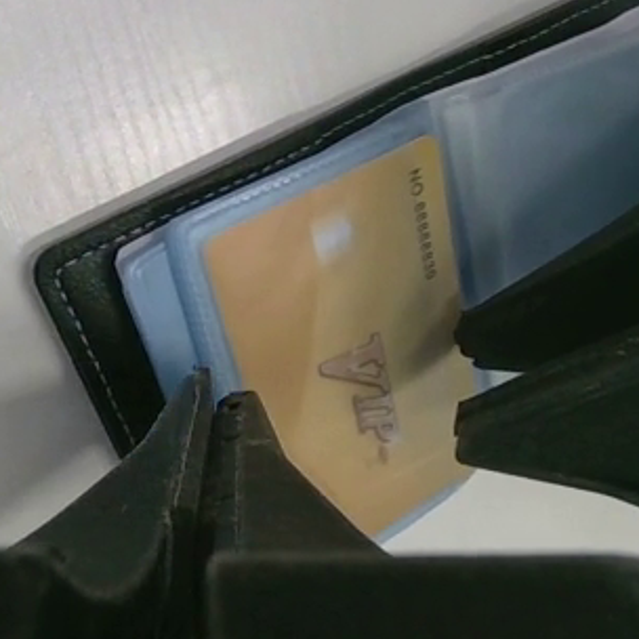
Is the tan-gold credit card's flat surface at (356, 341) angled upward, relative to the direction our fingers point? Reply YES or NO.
YES

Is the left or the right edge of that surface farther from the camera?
right

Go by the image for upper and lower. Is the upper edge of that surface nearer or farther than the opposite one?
nearer

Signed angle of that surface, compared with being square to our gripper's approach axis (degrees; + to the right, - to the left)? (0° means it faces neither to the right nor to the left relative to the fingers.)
33

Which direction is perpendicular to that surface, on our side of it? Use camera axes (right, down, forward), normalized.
x=0.54, y=0.31, z=-0.78

